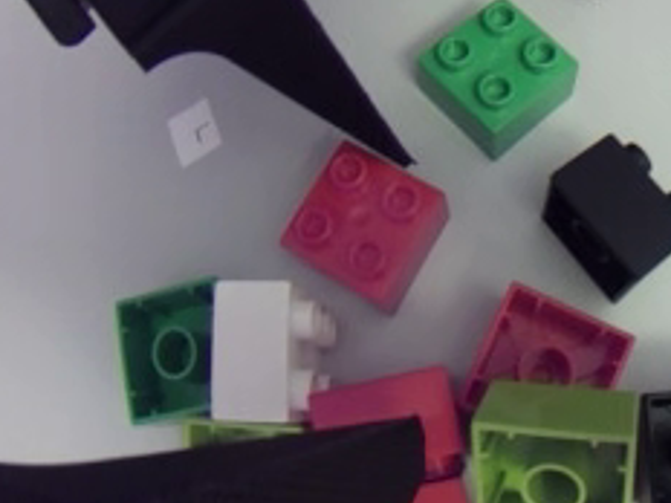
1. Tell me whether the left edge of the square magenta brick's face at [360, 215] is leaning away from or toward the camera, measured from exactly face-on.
away
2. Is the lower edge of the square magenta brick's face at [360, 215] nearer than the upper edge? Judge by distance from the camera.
yes
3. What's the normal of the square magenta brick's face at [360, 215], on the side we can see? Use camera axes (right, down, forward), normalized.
x=-0.24, y=-0.26, z=-0.94
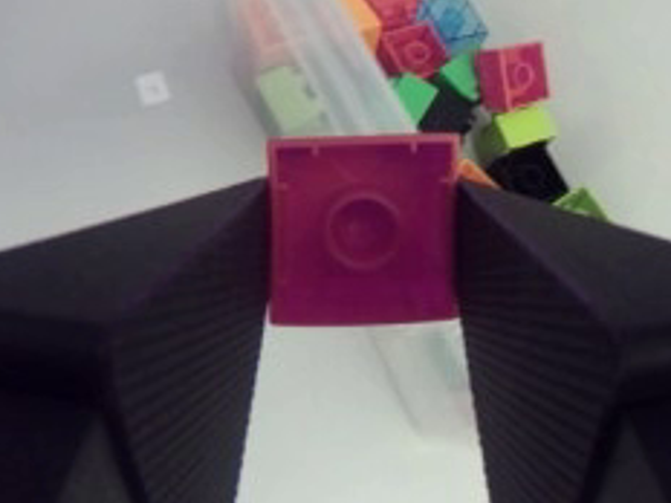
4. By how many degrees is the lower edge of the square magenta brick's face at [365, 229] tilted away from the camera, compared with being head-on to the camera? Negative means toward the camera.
7
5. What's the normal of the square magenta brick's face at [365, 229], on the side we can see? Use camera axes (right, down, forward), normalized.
x=-0.03, y=0.16, z=-0.99
